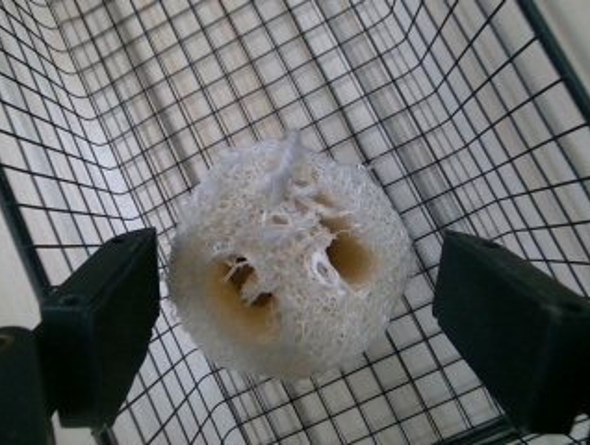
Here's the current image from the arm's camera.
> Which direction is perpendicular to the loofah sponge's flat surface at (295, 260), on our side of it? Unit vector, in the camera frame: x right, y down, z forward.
[0.06, 0.19, -0.98]
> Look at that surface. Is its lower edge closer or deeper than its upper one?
deeper
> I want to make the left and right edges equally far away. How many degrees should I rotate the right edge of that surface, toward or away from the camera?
turn it 3 deg toward the camera
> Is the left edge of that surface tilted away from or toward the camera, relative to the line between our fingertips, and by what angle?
2 deg away
